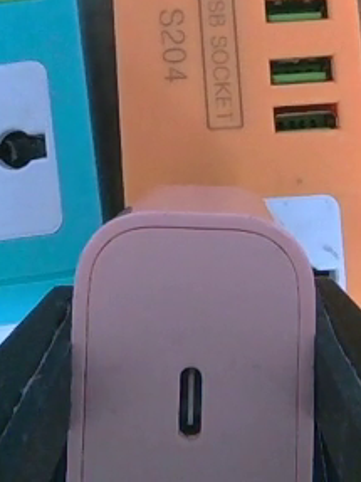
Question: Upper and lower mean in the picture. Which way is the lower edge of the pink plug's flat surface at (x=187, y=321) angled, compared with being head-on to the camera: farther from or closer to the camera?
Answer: Farther

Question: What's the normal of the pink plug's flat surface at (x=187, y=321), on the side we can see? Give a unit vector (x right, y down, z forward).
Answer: x=-0.01, y=0.14, z=-0.99

